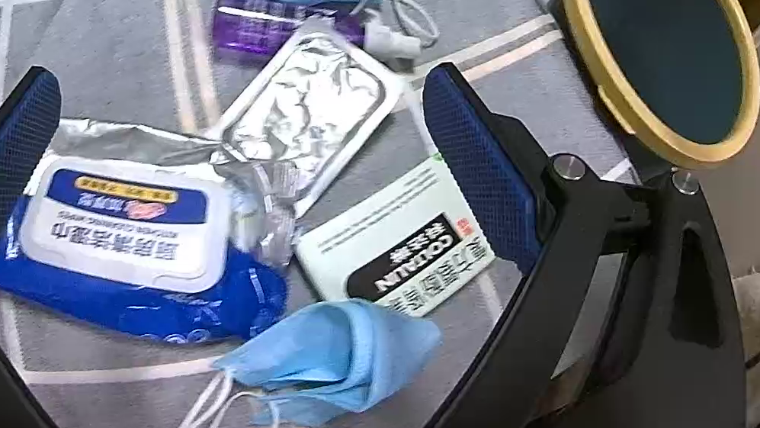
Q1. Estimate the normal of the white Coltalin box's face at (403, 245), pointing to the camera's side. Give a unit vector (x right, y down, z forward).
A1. x=0.26, y=-0.19, z=-0.95

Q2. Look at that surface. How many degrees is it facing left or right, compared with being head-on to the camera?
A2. 18° right.

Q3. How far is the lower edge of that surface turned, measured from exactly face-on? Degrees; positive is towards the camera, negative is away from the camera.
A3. 8

